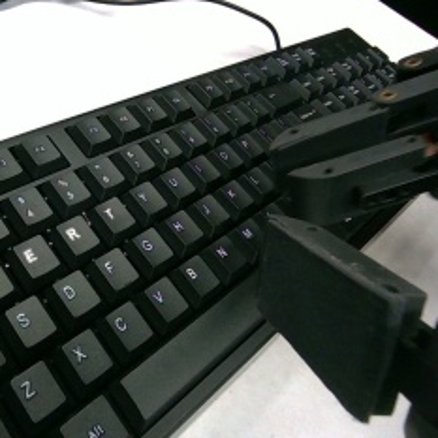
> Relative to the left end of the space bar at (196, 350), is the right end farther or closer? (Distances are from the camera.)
Farther
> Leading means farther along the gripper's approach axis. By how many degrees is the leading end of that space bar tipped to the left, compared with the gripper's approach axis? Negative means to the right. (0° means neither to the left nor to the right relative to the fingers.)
-51
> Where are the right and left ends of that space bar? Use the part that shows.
(267, 286) and (124, 416)
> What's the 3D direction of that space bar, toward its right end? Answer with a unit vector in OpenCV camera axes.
x=0.57, y=-0.40, z=0.71
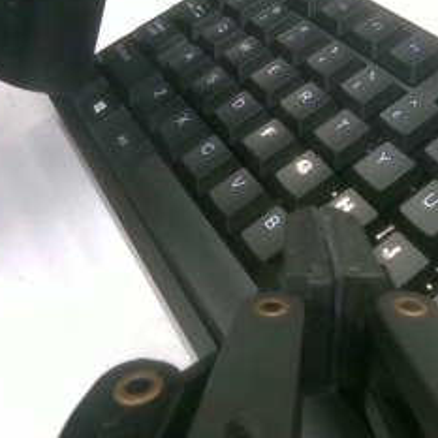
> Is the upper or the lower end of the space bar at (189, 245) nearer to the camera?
The lower end
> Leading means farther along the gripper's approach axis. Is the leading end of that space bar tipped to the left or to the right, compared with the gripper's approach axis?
To the left
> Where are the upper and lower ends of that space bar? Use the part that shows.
(134, 162) and (244, 326)
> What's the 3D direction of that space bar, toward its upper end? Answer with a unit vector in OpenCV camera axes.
x=-0.49, y=-0.66, z=0.57
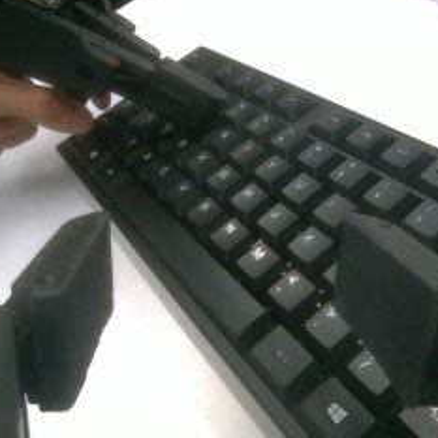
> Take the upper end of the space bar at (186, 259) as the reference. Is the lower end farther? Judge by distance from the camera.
Nope
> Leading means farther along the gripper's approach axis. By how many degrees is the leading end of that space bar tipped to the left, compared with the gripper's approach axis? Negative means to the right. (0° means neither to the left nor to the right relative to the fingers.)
34
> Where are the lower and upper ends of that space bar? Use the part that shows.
(256, 335) and (119, 185)
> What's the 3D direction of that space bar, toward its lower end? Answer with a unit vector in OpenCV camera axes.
x=0.59, y=0.52, z=-0.62
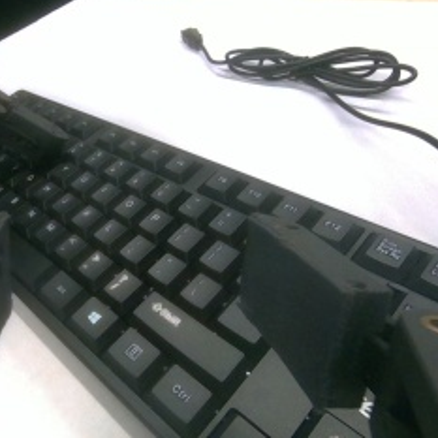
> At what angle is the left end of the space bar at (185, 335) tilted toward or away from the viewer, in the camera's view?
Away from the viewer by 21°
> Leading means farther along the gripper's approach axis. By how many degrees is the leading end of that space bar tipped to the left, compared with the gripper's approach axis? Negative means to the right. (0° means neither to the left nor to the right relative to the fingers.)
40
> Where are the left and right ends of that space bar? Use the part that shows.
(141, 302) and (233, 372)
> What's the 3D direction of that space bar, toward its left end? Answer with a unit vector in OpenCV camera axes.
x=-0.81, y=-0.41, z=0.43
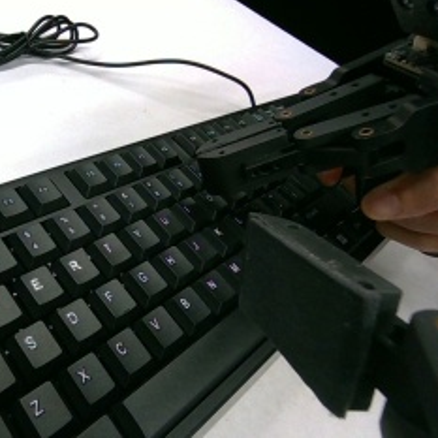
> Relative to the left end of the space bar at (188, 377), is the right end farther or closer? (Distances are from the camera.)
Farther
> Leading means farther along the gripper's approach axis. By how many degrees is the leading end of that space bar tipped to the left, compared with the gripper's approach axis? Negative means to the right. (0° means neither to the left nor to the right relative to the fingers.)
-51
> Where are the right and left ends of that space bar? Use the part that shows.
(252, 323) and (123, 432)
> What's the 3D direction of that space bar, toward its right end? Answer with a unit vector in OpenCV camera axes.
x=0.55, y=-0.30, z=0.78
